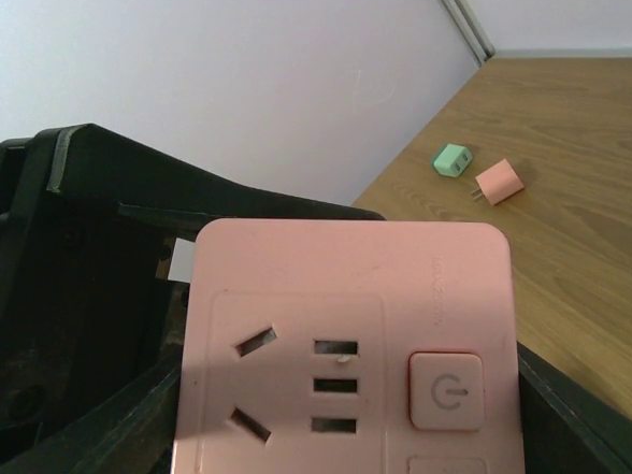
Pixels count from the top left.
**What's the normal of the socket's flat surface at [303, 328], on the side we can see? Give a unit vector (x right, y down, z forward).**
x=-0.10, y=-0.18, z=-0.98

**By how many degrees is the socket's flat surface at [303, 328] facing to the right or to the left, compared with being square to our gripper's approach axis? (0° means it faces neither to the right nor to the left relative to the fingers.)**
left by 2 degrees

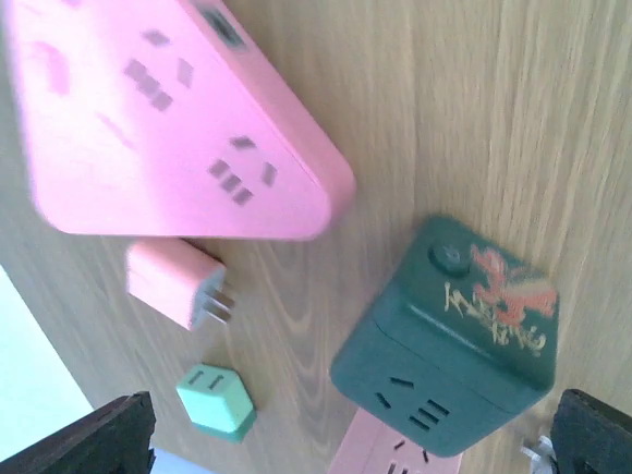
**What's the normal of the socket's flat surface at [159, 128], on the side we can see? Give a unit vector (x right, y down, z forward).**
x=-0.32, y=0.39, z=-0.86

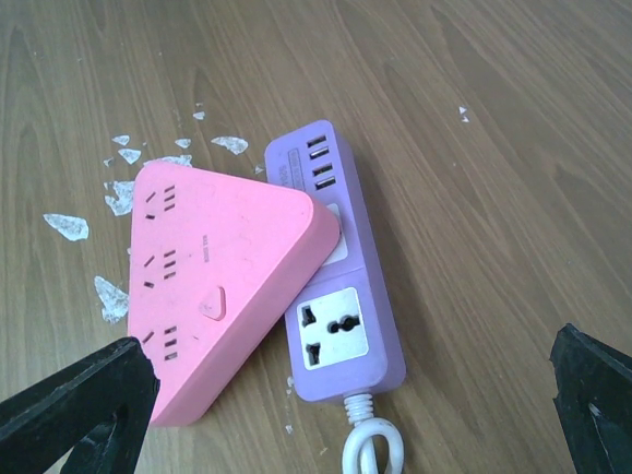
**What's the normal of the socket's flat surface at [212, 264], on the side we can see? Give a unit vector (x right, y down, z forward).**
x=-0.44, y=-0.31, z=-0.84

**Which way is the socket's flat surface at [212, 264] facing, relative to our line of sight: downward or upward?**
up

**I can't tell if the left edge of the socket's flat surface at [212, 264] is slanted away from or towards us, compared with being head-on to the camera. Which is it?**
away

